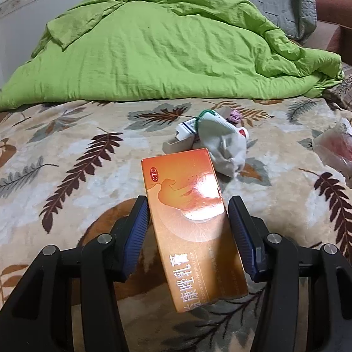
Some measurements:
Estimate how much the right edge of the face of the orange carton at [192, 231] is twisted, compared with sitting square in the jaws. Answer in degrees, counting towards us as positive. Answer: -6
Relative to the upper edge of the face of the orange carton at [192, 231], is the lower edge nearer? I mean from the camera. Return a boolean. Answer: true
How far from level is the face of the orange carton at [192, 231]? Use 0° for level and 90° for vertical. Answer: 23°
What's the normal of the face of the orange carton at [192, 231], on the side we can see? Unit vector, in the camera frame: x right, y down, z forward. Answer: x=0.05, y=-0.42, z=-0.91
